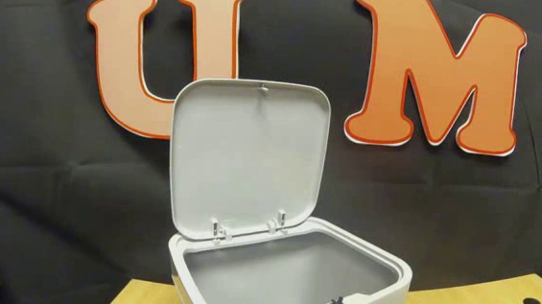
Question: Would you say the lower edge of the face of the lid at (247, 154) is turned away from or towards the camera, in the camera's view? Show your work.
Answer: Normal (right, down, forward): (0.46, 0.25, -0.86)
Result: Away.

